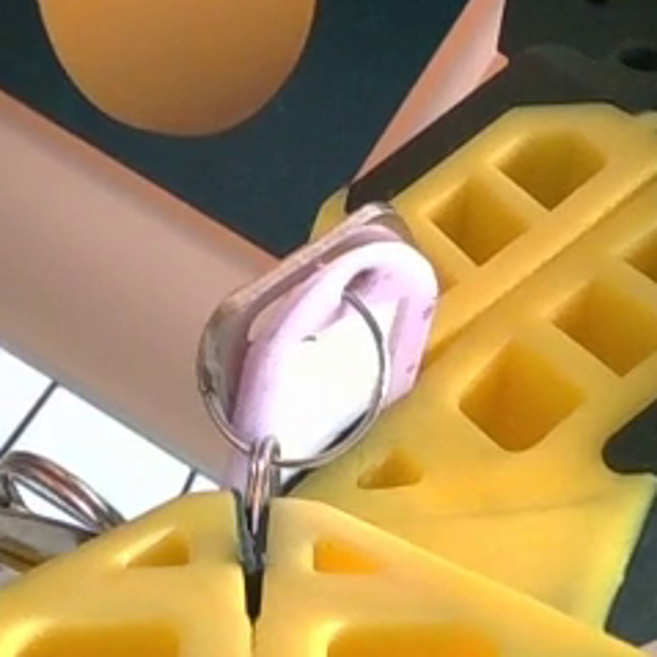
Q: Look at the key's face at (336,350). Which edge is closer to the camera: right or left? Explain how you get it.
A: Normal (right, down, forward): (0.63, 0.51, -0.59)
Result: Left.
